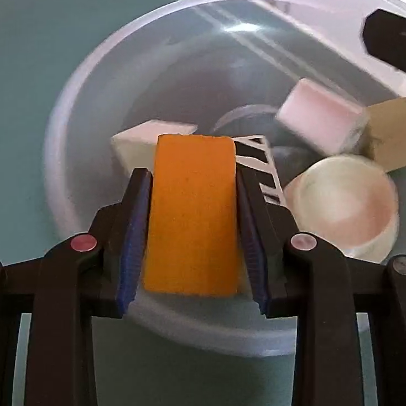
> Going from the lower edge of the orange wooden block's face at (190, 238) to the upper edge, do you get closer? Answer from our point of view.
Yes
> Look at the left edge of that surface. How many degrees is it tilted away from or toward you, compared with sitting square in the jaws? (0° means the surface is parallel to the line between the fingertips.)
4° away
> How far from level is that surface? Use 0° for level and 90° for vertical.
29°
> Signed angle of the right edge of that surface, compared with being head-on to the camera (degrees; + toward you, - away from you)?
5
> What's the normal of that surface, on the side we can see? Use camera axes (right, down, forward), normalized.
(-0.04, 0.10, -0.99)
